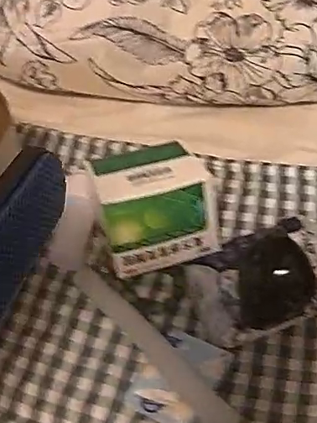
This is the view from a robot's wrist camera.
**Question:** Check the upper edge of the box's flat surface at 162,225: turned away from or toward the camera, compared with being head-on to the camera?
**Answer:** Toward the camera.

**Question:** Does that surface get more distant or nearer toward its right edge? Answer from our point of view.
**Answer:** More distant.

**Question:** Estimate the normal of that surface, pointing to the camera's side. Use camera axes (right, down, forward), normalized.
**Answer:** [0.30, 0.51, -0.80]

